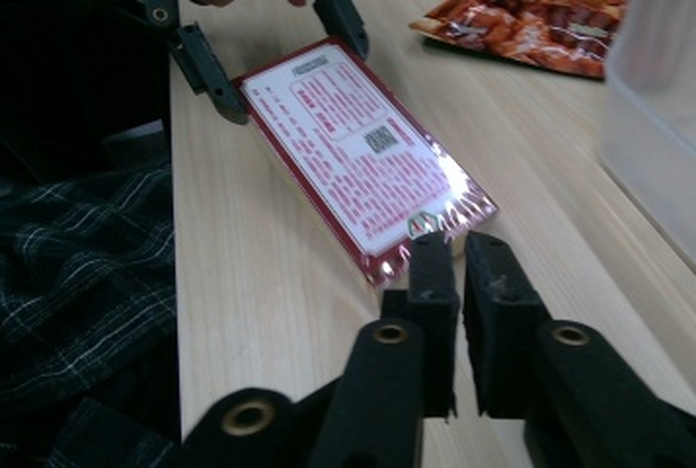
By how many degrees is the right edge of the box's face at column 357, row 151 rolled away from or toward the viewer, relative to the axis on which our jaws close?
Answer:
Away from the viewer by 4°.
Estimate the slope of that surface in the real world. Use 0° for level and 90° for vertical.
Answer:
17°.
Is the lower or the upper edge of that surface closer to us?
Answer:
The lower edge.
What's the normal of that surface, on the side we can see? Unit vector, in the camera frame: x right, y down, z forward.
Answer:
x=-0.06, y=-0.38, z=-0.92
